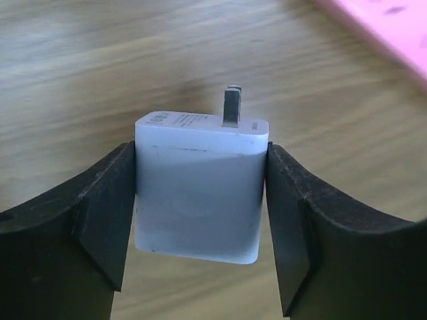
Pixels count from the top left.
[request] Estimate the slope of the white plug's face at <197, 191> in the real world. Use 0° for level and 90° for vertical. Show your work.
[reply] Normal (right, down, forward): x=-0.12, y=0.33, z=-0.94
Up: x=0.27, y=0.34, z=-0.90
Result: 23°
